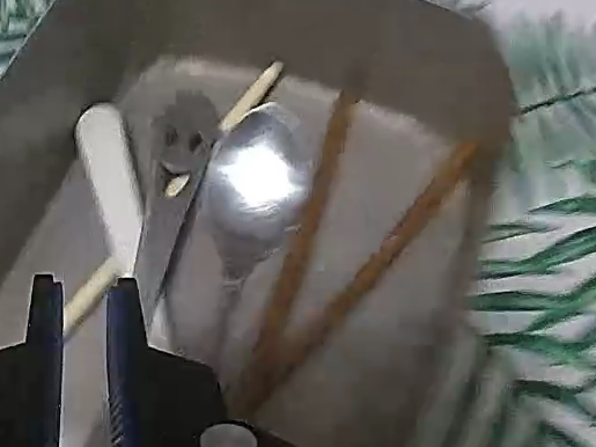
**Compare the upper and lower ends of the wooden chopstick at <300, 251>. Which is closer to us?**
Lower.

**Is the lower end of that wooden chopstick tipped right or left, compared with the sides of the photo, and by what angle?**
19 deg left.

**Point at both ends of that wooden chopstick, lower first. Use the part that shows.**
<241, 409> and <349, 89>

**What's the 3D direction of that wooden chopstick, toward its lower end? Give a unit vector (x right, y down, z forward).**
(-0.29, 0.86, -0.42)

